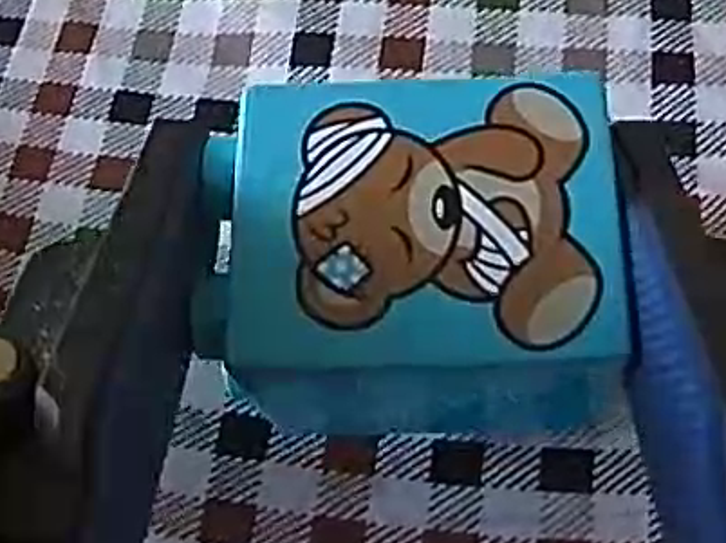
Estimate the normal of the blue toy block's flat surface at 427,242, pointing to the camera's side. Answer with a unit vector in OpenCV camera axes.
(-0.09, -0.37, -0.92)
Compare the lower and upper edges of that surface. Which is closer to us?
Lower.
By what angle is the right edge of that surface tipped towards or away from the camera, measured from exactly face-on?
Towards by 3°.
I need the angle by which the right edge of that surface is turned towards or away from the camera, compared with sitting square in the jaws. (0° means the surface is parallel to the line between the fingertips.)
Towards by 4°.
